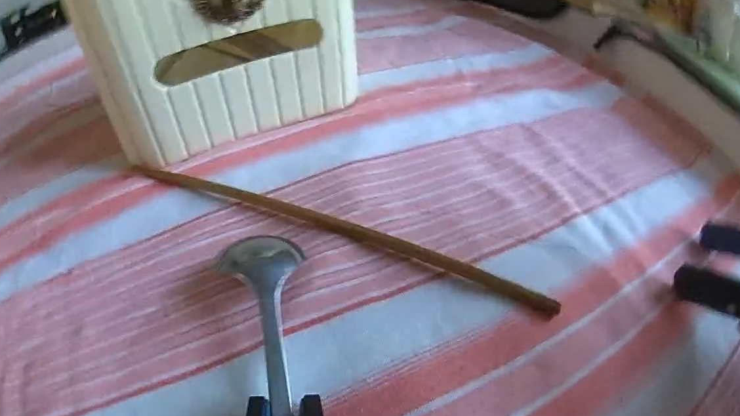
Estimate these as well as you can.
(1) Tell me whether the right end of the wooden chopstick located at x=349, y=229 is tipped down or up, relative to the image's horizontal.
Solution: Down.
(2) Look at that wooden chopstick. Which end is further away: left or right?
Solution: Left.
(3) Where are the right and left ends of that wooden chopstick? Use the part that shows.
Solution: x=560, y=310 and x=131, y=167
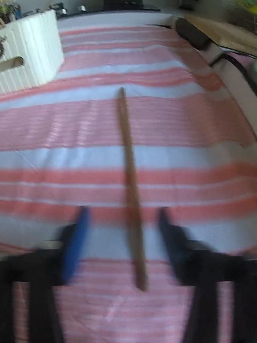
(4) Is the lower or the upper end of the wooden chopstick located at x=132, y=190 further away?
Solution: Upper.
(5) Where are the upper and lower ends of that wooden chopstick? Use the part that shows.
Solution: x=121, y=88 and x=142, y=291
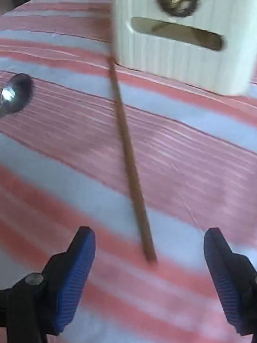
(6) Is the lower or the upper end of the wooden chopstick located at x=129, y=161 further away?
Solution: Upper.
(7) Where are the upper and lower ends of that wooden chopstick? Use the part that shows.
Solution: x=110, y=59 and x=151, y=262
